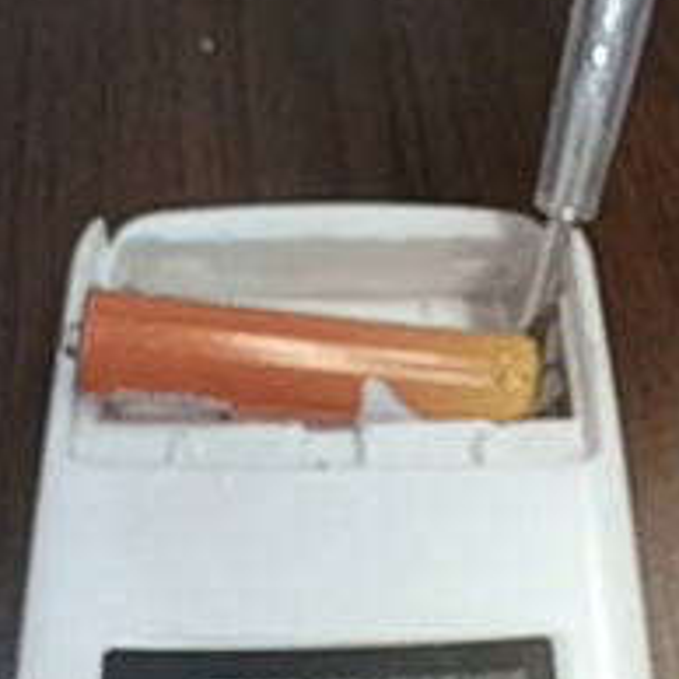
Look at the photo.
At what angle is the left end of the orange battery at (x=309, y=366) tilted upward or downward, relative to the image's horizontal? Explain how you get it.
Ends: left (x=79, y=348); right (x=539, y=380)
Result: upward by 4°
